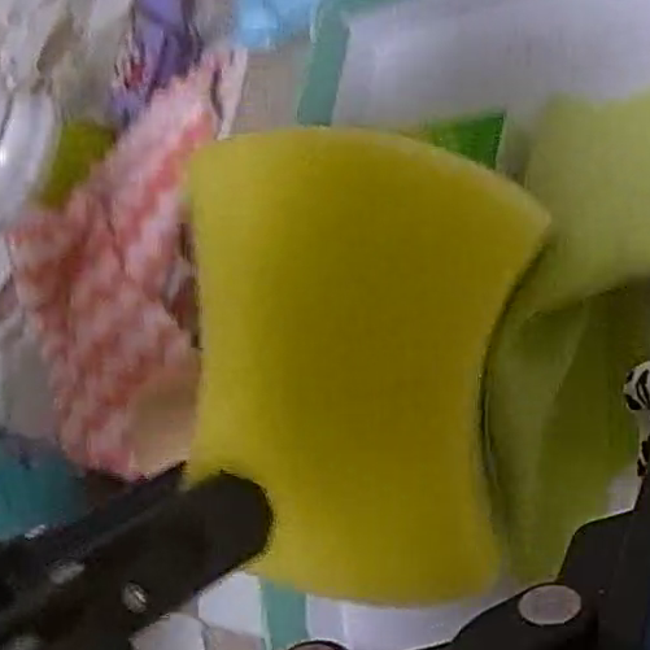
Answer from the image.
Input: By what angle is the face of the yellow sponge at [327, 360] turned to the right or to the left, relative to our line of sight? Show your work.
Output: Normal (right, down, forward): (-0.28, 0.07, -0.96)
Result: to the left by 16°
